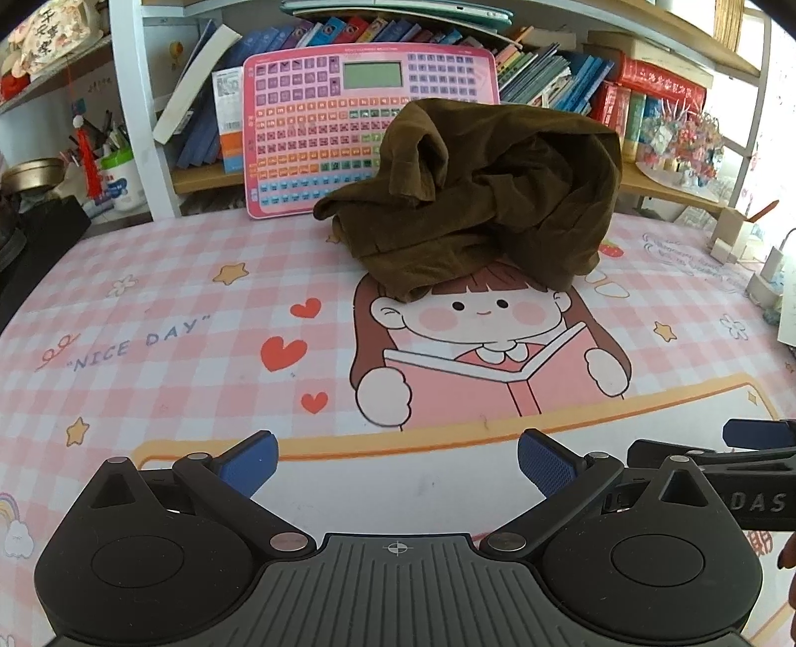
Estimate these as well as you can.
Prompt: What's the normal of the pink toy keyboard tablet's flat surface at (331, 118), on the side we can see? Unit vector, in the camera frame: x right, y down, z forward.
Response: [0.14, 0.26, -0.95]

